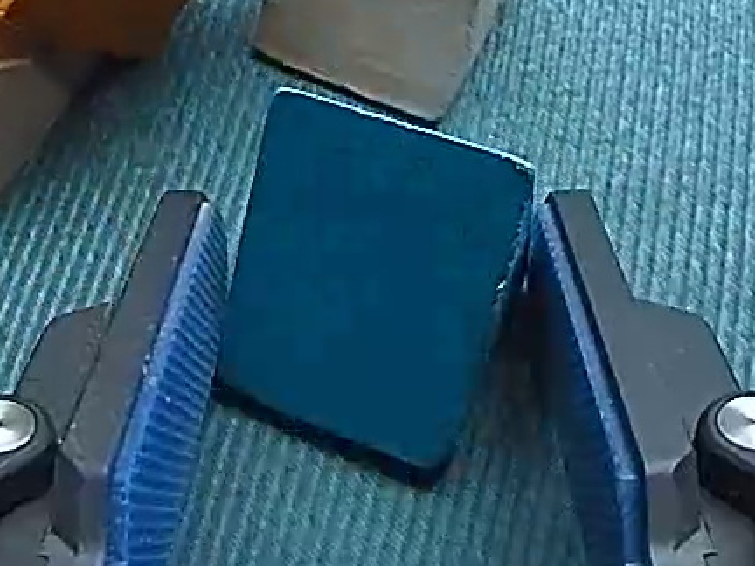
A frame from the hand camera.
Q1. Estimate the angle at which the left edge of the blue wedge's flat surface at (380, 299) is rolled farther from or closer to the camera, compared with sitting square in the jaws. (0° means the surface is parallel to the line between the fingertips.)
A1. farther from the camera by 18°

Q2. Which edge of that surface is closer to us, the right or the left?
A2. the right edge

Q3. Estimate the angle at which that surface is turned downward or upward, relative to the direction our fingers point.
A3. upward by 14°

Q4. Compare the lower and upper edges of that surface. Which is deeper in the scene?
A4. the lower edge

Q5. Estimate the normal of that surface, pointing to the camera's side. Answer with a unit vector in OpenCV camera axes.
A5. x=-0.32, y=0.31, z=-0.90

